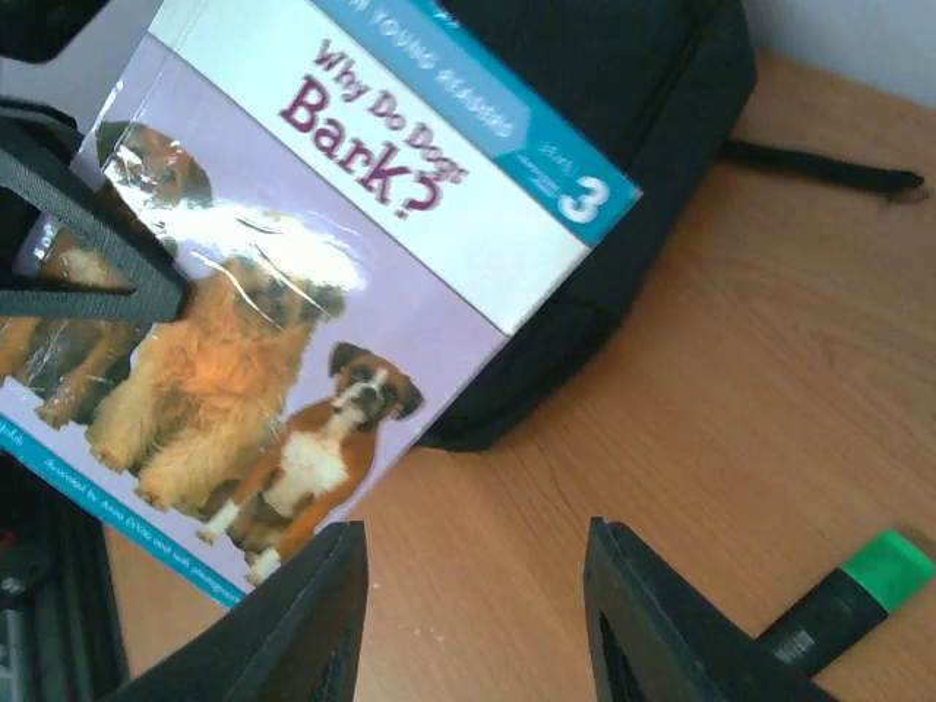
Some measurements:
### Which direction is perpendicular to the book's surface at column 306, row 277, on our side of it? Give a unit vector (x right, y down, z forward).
(-0.03, 0.28, -0.96)

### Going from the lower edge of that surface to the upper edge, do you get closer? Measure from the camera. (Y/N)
Y

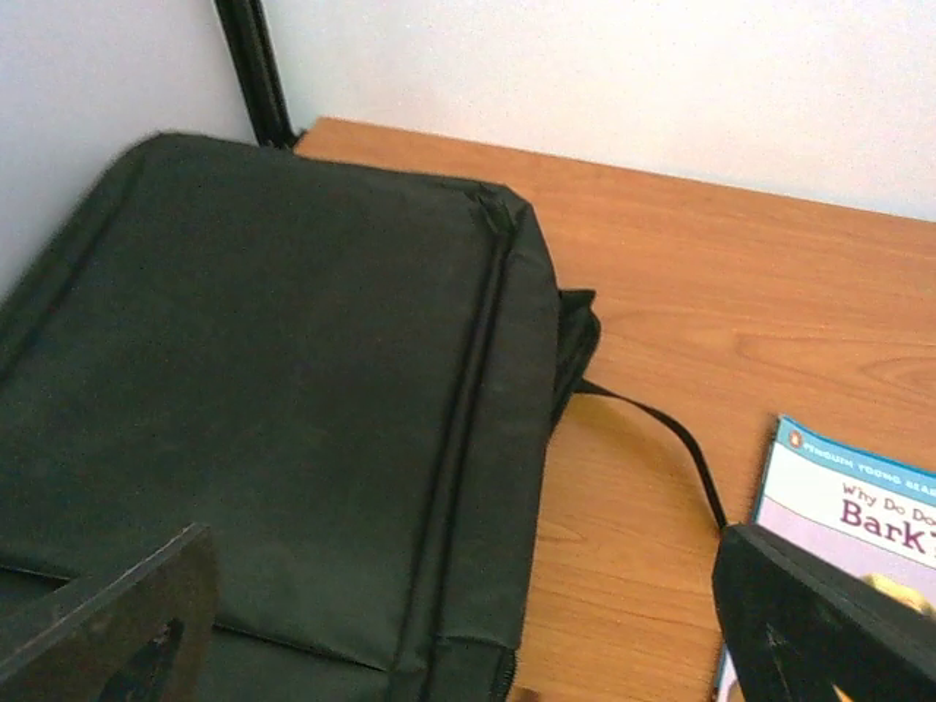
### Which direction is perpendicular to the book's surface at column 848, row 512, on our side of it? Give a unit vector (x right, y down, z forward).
(-0.01, -0.60, -0.80)

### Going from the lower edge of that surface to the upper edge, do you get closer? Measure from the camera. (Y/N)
N

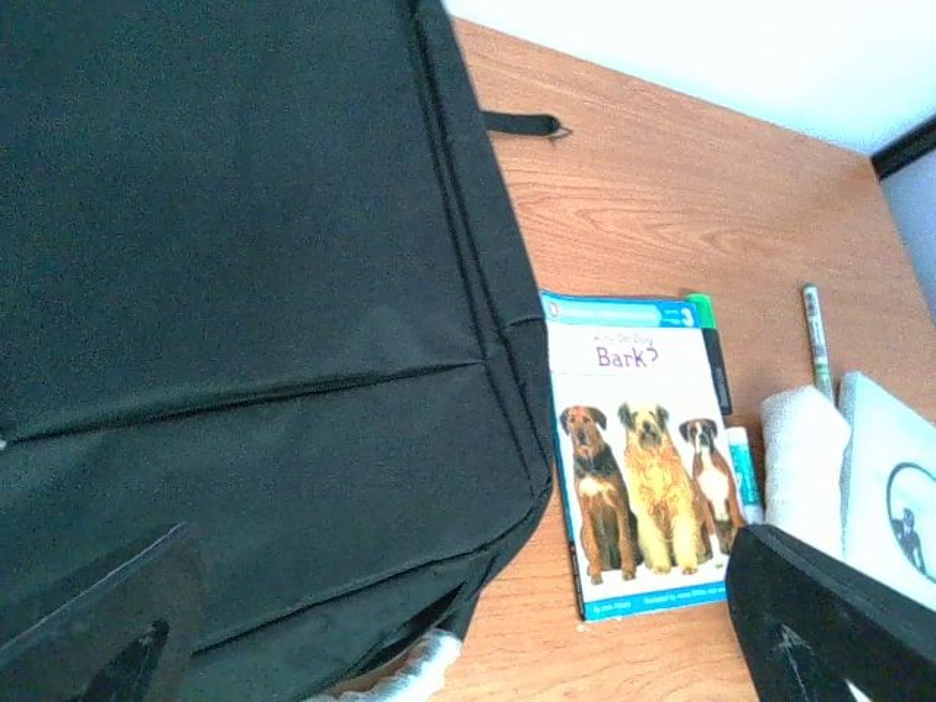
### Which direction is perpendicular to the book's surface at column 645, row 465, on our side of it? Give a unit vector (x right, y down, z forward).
(0.34, -0.35, -0.87)

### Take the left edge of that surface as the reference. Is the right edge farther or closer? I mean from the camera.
Farther

